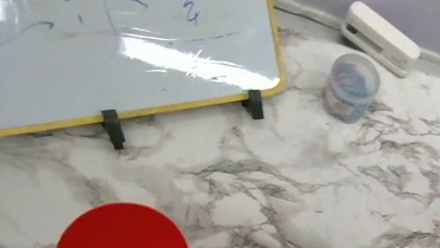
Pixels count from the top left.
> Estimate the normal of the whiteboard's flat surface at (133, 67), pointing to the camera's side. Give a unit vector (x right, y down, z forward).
x=0.21, y=0.06, z=-0.98
